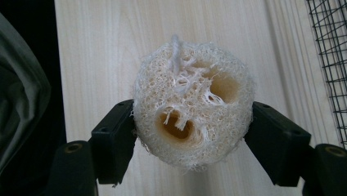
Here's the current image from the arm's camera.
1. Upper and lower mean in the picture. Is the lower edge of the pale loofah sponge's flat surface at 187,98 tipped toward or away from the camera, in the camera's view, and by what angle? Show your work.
Normal (right, down, forward): (0.06, 0.11, -0.99)
Result: 6° away from the camera
